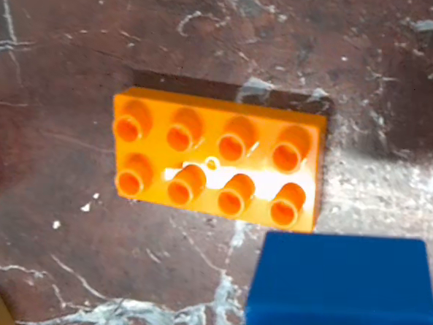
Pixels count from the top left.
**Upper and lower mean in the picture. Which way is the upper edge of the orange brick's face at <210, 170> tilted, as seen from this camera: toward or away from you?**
toward

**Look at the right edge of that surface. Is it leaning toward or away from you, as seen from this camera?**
toward

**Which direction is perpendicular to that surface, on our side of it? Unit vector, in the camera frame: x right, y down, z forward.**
[-0.43, 0.36, -0.83]

